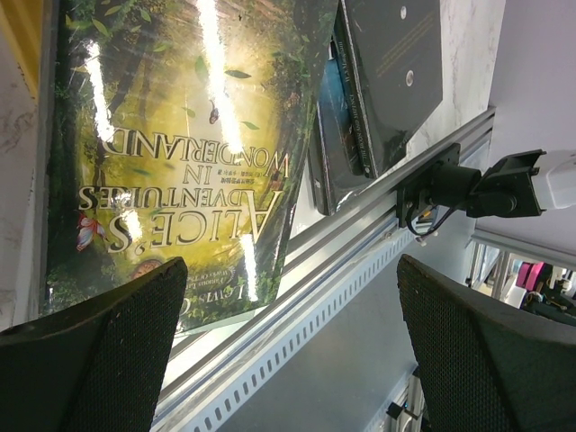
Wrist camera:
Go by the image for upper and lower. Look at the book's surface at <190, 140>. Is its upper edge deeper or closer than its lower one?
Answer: Closer.
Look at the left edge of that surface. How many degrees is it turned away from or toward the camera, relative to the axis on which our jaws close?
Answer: Toward the camera by 47 degrees.
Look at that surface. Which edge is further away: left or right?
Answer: The right edge.
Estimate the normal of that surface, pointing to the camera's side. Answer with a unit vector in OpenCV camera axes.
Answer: x=0.72, y=0.29, z=-0.63
